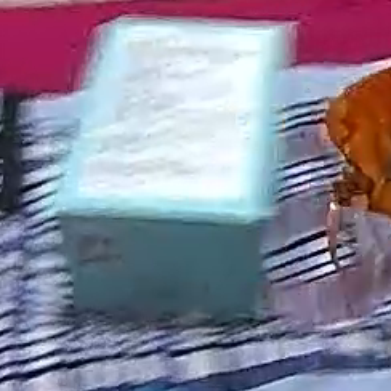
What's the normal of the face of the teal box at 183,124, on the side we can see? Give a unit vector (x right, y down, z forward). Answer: (-0.06, -0.72, -0.69)
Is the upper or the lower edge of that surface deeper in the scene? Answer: Upper
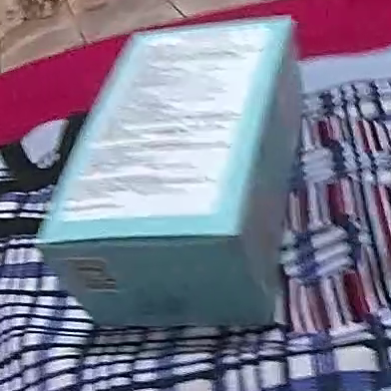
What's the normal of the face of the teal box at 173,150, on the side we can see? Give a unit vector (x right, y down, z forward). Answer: (-0.29, -0.67, -0.69)
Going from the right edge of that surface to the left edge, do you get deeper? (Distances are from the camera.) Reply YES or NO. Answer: YES
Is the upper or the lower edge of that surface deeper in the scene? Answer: Upper
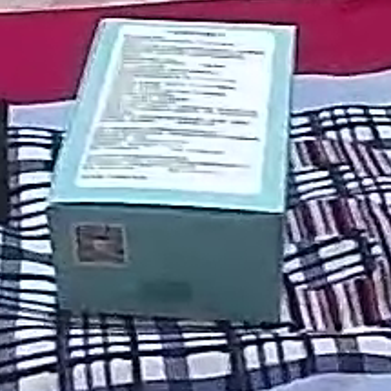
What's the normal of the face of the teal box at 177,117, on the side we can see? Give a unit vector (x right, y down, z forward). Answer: (-0.02, -0.77, -0.64)
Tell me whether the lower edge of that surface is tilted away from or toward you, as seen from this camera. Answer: Toward
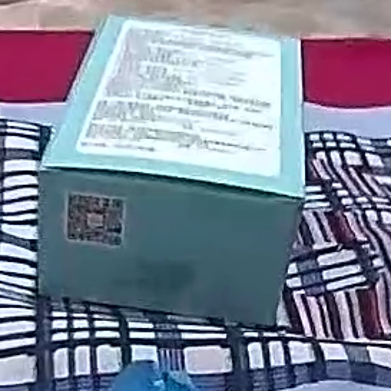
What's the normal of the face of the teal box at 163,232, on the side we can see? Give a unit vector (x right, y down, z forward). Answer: (-0.07, 0.43, -0.90)
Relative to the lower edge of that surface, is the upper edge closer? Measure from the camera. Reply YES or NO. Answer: YES
